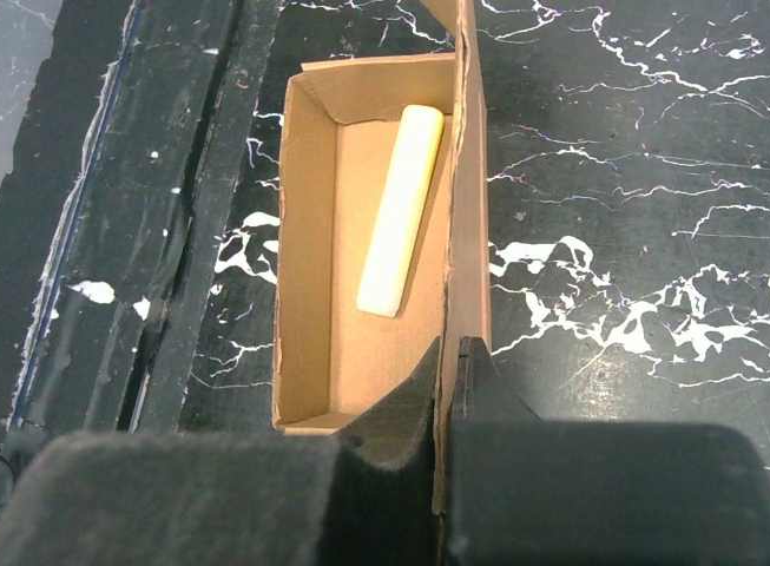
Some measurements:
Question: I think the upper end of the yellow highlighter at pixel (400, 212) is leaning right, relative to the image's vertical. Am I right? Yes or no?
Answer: yes

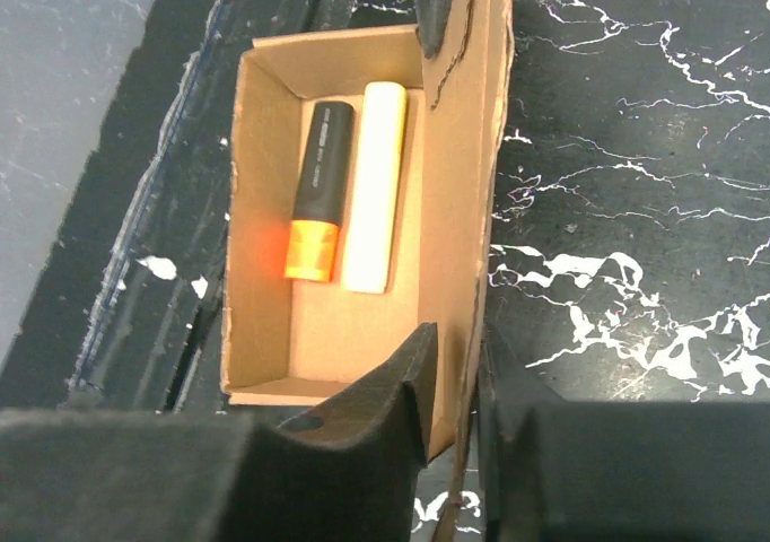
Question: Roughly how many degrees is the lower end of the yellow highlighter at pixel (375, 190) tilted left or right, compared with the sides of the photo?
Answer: left by 8°

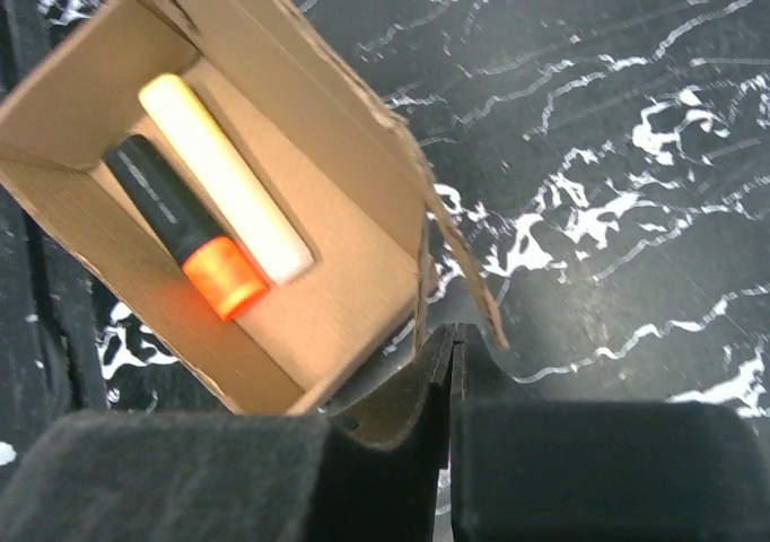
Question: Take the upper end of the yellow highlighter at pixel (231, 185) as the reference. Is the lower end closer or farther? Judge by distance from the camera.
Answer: closer

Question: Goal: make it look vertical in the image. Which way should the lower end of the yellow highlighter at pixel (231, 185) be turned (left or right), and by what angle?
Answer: turn it left by 35°

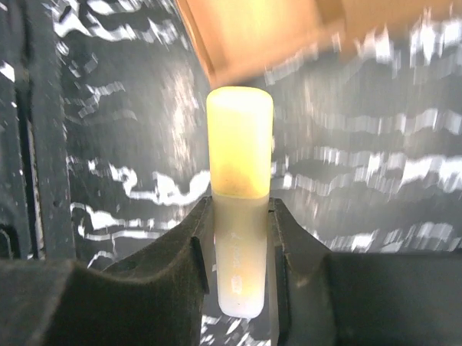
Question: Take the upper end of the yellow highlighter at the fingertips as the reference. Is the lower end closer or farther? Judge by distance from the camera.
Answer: farther

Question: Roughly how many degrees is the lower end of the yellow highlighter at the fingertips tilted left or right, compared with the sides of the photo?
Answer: 0°

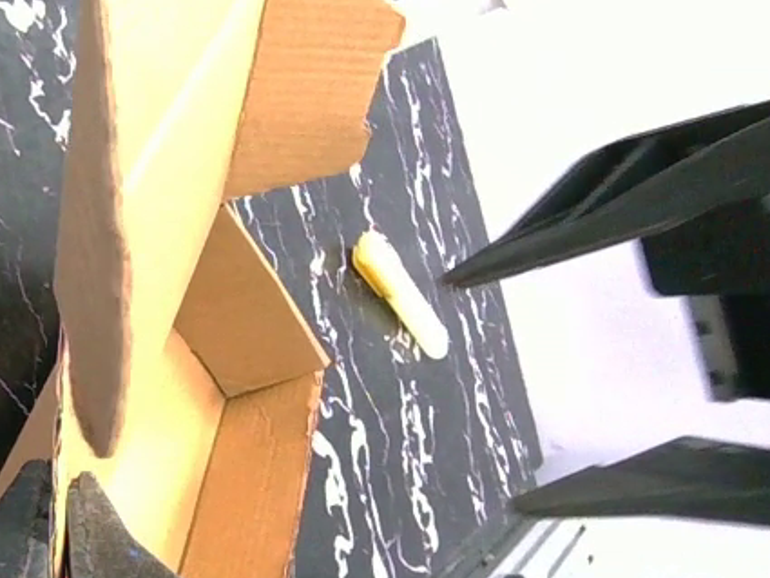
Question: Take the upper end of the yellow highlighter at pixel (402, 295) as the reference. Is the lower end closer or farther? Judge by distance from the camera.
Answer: farther

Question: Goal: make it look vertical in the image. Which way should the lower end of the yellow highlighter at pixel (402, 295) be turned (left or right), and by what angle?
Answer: turn it left by 36°

